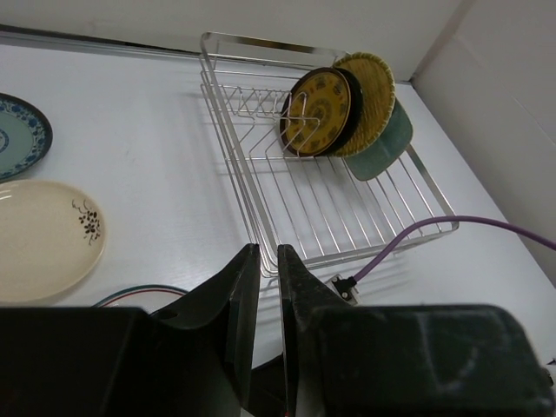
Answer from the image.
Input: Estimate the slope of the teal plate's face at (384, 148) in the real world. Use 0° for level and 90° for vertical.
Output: 76 deg
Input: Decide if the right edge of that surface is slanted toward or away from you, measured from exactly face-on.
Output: toward
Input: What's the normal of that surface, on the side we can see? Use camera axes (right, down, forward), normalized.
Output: (-0.72, 0.06, -0.69)
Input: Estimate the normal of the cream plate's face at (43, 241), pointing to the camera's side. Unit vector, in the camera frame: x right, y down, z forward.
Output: (0.34, -0.53, -0.77)
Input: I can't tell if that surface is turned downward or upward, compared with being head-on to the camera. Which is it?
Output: up
